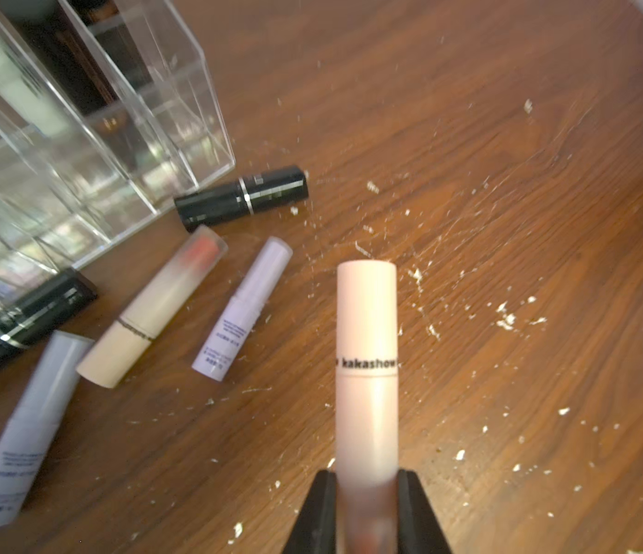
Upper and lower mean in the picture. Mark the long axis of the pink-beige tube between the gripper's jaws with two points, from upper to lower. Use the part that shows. x=366, y=260 and x=365, y=553
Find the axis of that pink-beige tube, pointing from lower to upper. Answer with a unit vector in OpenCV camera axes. [0.02, -0.99, 0.13]
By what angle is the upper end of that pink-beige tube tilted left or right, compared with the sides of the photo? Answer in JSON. {"direction": "none", "degrees": 0}
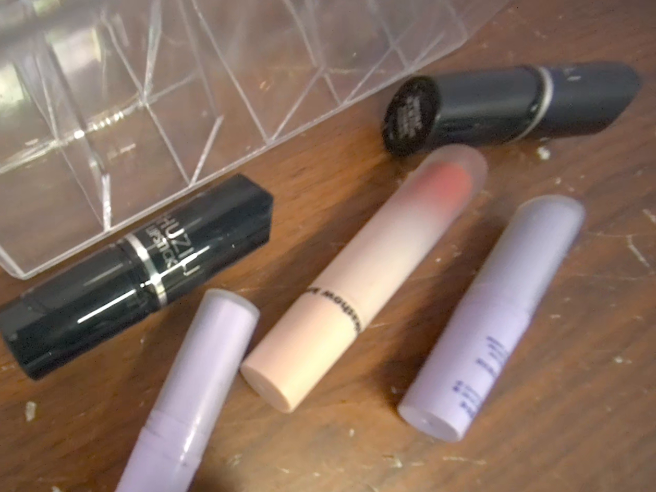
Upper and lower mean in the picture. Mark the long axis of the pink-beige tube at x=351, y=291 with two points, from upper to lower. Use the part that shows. x=473, y=148 and x=263, y=397
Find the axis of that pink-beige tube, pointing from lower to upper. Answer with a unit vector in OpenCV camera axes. [0.52, -0.60, 0.60]
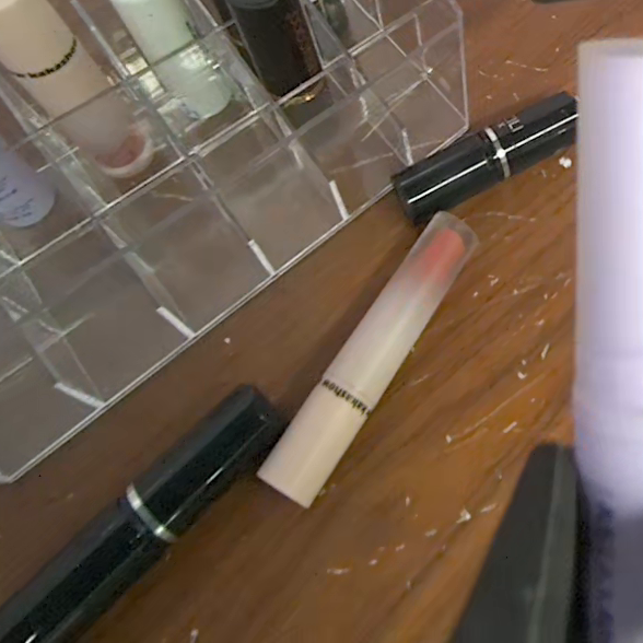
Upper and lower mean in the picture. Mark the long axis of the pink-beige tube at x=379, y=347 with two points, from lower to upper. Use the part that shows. x=282, y=494 and x=461, y=222
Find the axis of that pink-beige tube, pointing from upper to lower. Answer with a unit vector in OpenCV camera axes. [-0.59, 0.80, -0.12]
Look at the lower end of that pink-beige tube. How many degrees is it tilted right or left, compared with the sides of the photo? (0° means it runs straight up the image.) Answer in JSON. {"direction": "left", "degrees": 33}
